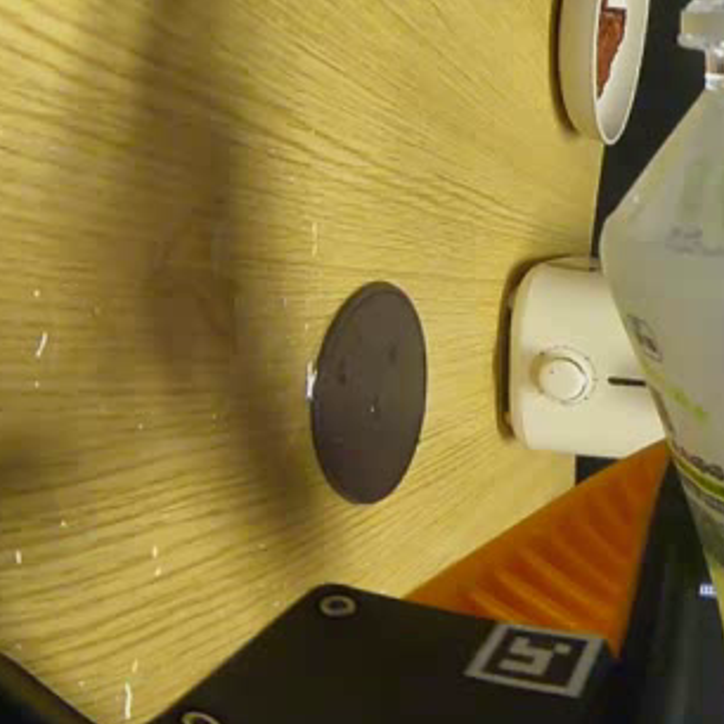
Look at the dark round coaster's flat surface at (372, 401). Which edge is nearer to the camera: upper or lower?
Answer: upper
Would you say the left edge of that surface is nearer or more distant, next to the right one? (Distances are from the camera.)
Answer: nearer
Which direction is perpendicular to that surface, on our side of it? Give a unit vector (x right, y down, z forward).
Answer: [0.86, 0.15, -0.49]
